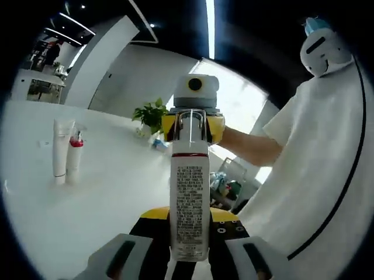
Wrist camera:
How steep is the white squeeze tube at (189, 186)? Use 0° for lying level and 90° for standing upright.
52 deg

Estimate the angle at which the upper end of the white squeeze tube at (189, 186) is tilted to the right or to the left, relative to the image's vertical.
0 deg

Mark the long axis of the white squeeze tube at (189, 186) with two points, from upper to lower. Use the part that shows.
(190, 109) and (189, 261)

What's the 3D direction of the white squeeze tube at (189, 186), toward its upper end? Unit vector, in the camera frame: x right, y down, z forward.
x=0.02, y=-0.95, z=0.31

